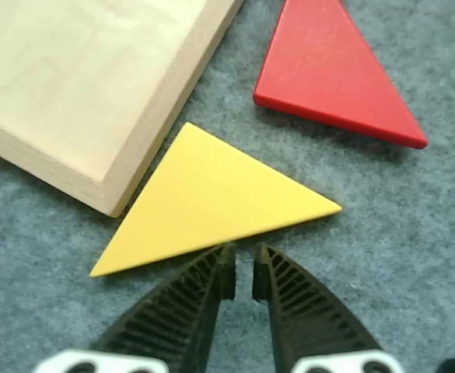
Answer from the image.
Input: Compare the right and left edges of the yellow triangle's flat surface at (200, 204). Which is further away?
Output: The left edge.
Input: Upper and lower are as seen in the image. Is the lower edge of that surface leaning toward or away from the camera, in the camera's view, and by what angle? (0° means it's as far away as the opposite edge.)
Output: Toward the camera by 8 degrees.
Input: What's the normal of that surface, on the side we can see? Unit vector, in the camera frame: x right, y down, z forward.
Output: [-0.13, -0.18, -0.98]
